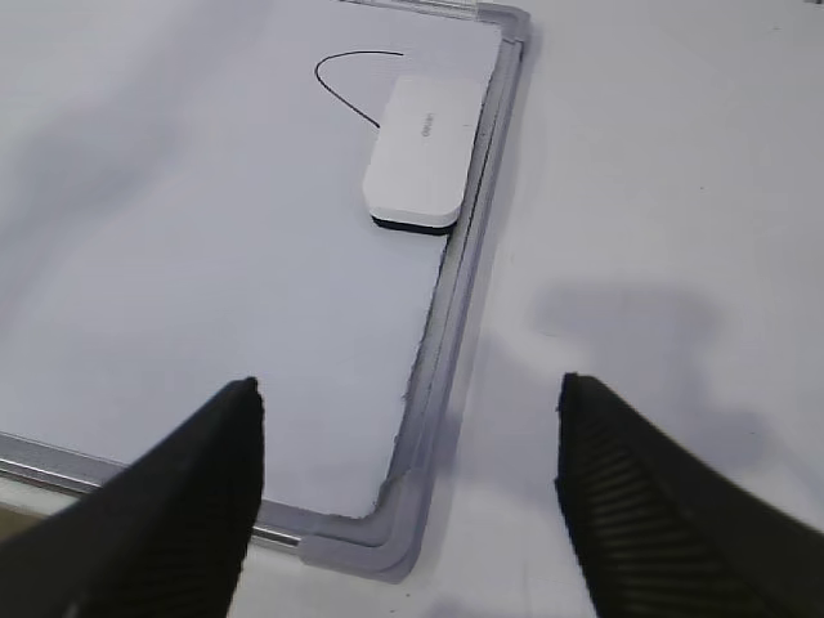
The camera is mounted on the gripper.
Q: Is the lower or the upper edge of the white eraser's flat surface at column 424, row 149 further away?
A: upper
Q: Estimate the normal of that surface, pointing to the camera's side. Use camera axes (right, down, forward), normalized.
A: x=-0.03, y=-0.56, z=-0.83
